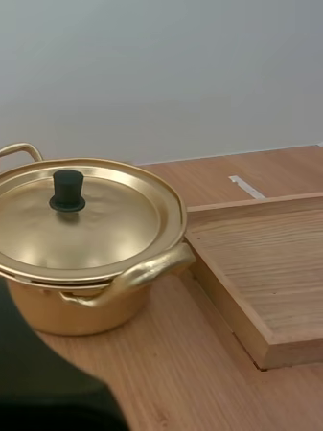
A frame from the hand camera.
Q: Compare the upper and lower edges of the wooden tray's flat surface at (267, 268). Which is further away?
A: Upper.
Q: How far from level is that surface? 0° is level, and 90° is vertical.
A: 0°.
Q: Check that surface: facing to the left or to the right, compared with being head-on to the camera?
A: Right.
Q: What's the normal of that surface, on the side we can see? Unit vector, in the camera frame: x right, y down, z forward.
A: x=0.11, y=-0.84, z=-0.54
